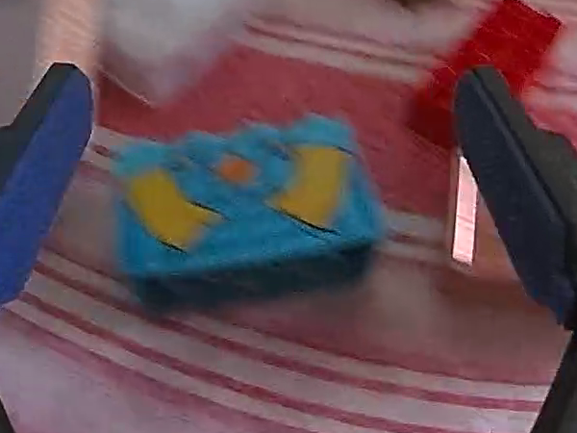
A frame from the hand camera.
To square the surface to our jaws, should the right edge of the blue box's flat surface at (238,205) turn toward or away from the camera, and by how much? Turn it away from the camera by 1°.
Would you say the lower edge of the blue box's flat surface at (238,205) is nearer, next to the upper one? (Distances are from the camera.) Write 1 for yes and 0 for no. 1
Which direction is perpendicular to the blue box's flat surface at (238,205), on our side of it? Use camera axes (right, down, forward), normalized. x=0.01, y=-0.45, z=-0.89
